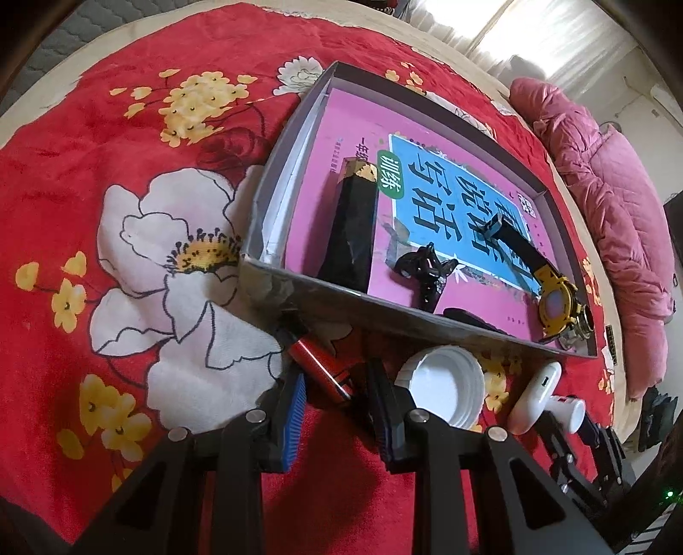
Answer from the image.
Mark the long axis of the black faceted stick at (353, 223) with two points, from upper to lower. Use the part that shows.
(362, 158) and (343, 289)
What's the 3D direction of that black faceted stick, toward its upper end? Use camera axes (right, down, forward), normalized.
(0.14, -0.89, 0.43)
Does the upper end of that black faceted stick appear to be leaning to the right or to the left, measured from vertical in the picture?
to the right
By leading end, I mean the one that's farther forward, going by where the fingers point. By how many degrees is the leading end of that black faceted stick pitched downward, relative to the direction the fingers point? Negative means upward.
-54
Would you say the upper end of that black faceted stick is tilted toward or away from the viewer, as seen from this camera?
away from the viewer
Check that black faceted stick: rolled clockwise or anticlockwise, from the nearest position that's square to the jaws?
clockwise
